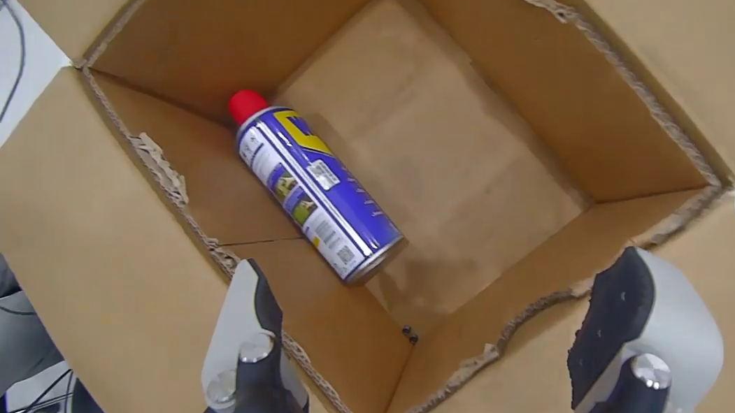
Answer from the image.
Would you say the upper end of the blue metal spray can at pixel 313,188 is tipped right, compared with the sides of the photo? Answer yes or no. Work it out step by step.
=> Ends: upper 237,92; lower 376,269
Result: No.
